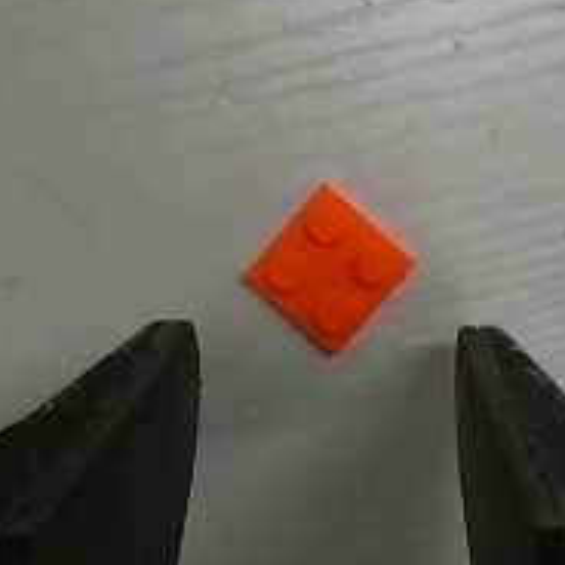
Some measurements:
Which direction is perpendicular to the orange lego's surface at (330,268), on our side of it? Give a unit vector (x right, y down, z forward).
[0.01, 0.03, -1.00]
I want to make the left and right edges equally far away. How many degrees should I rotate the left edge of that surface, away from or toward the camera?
turn it 3° away from the camera
